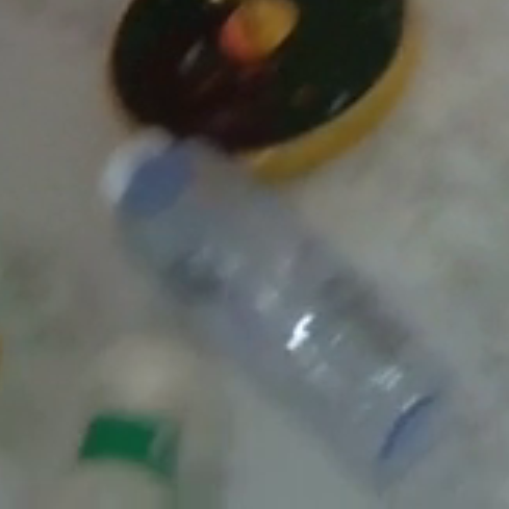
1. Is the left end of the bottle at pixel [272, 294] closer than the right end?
No
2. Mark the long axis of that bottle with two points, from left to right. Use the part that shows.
[122, 148] and [429, 446]
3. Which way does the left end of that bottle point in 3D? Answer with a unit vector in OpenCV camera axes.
x=-0.61, y=-0.56, z=0.56
